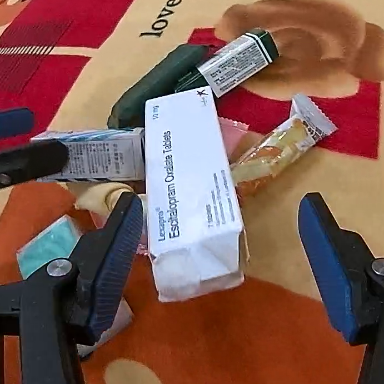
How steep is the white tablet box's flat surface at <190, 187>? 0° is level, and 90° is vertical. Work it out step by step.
Normal (right, down, forward): x=-0.32, y=-0.54, z=-0.78
Up: x=-0.36, y=-0.36, z=-0.86
Result: 11°
